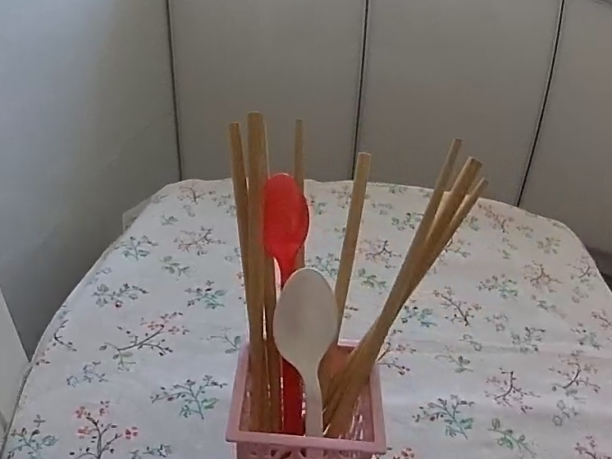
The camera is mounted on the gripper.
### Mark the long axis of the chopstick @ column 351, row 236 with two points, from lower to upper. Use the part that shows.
column 335, row 321 and column 364, row 152

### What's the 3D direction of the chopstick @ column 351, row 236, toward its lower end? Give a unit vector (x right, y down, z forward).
(-0.18, 0.98, -0.09)

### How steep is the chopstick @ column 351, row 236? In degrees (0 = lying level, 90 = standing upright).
55 deg.

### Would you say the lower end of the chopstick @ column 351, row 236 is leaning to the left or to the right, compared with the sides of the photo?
Left.

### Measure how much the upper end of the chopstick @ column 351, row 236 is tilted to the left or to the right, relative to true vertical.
2 deg right.

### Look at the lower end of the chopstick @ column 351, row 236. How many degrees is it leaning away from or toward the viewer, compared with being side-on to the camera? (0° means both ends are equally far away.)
5 deg toward.

